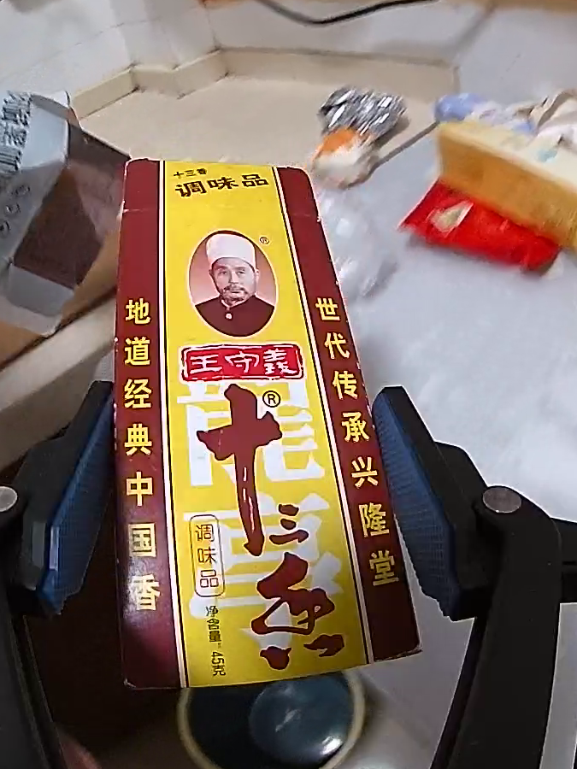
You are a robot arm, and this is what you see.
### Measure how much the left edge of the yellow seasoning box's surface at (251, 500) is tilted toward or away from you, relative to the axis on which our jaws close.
toward me by 5°

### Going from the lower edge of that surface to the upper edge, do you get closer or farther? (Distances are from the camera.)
farther

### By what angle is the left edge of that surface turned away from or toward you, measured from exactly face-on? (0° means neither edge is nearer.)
toward me by 6°

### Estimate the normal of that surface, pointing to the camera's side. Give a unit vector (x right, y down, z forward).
(0.16, -0.43, -0.89)

